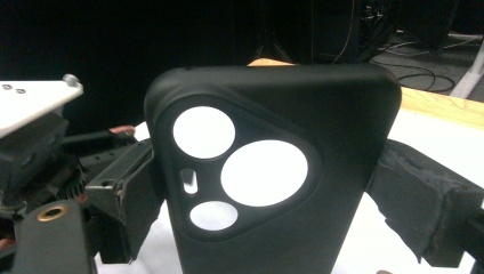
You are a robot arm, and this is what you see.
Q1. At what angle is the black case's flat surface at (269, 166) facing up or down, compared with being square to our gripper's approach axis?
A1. Down by 9°.

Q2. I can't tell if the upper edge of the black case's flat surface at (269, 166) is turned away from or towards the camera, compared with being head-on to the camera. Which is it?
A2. Towards.

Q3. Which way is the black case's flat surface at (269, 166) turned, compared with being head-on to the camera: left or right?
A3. Right.

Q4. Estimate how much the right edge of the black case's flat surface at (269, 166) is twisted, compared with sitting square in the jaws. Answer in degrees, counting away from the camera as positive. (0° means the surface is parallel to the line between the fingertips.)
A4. 4

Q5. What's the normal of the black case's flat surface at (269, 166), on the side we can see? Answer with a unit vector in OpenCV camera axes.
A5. x=0.07, y=0.45, z=-0.89

